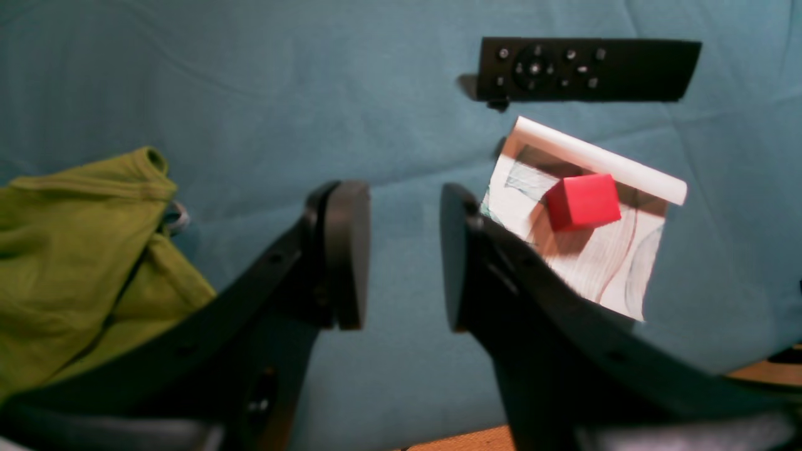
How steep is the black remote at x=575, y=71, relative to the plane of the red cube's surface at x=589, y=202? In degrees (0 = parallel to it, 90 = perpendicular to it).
3 deg
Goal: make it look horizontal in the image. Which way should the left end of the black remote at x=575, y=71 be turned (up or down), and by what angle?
turn it down by 1 deg
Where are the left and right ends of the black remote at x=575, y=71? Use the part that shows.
x=478, y=70 and x=693, y=73
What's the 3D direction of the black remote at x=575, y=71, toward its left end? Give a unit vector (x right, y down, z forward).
(-1.00, -0.01, 0.01)
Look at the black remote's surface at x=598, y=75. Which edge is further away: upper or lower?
lower
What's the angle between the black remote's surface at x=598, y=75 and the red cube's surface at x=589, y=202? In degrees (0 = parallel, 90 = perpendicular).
37 deg
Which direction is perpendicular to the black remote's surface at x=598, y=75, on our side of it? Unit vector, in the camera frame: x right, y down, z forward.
(0.00, 0.51, -0.86)
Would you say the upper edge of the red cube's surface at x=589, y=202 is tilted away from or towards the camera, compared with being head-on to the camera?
away
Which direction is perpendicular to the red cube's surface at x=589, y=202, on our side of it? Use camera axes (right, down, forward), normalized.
(-0.06, -0.11, -0.99)
